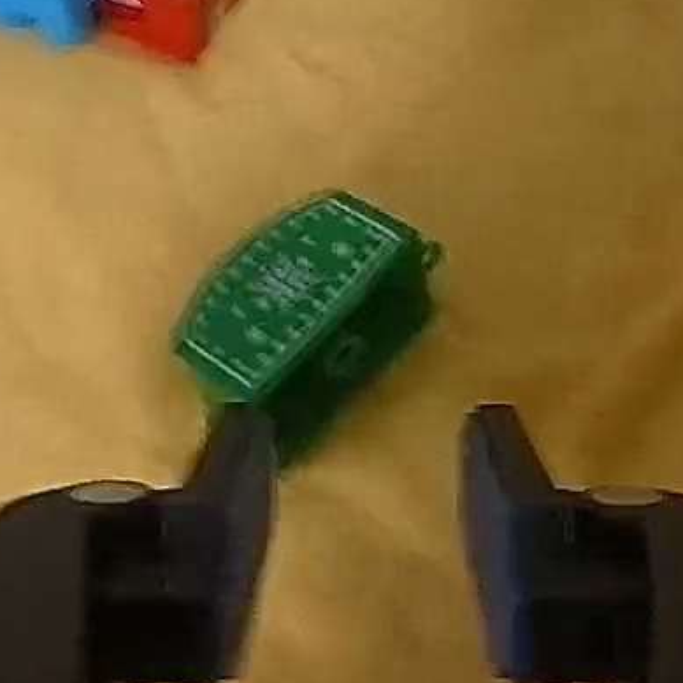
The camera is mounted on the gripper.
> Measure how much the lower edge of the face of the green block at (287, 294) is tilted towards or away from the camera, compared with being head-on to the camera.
33° towards
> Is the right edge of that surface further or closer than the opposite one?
Closer
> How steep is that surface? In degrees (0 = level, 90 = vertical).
6°
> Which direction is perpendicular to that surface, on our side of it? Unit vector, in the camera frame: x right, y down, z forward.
(-0.14, -0.51, -0.85)
